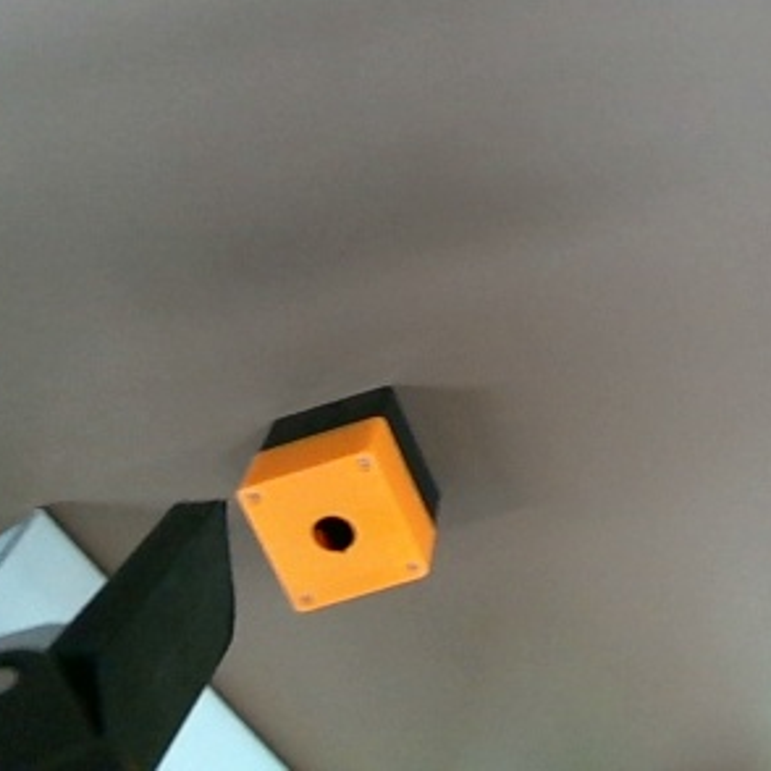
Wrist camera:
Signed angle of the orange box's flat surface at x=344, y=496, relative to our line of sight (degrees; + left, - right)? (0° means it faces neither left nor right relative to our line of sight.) 11
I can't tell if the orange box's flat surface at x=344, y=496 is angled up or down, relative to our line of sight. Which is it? down
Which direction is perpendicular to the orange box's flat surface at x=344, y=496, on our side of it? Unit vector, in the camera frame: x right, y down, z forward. (-0.14, 0.49, -0.86)
